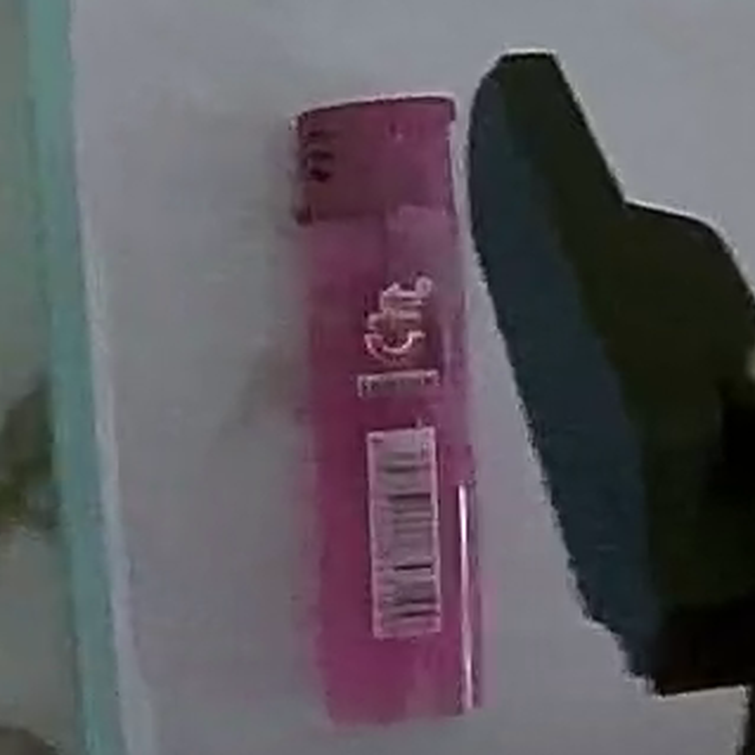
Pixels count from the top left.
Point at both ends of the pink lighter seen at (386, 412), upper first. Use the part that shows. (371, 99) and (395, 722)
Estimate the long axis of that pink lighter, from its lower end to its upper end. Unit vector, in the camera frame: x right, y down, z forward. (-0.05, -1.00, -0.02)
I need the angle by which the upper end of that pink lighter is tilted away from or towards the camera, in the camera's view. towards the camera by 3°
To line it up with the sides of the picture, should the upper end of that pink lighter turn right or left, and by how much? turn it right by 2°
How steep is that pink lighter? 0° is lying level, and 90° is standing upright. 1°
